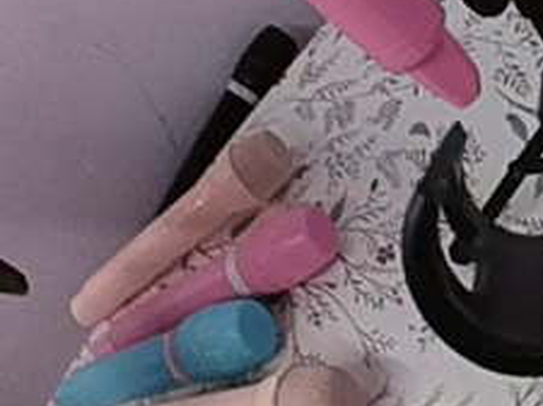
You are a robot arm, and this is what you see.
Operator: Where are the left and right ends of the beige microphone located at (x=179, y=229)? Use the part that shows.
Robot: (x=75, y=318) and (x=286, y=145)
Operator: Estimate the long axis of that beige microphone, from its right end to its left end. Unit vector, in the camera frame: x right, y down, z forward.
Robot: [-0.74, 0.52, 0.43]
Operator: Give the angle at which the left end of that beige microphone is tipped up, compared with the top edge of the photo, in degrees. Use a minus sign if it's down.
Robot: -39
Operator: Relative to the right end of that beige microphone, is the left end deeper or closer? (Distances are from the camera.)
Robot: deeper
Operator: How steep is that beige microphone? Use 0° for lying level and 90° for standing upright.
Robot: 3°
